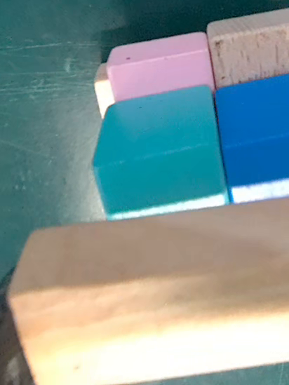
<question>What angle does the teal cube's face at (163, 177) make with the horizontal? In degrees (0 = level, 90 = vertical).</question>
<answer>9 degrees.</answer>
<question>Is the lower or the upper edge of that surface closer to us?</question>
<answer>Upper.</answer>
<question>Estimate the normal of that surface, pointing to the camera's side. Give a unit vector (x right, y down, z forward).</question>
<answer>[-0.12, 0.48, -0.87]</answer>
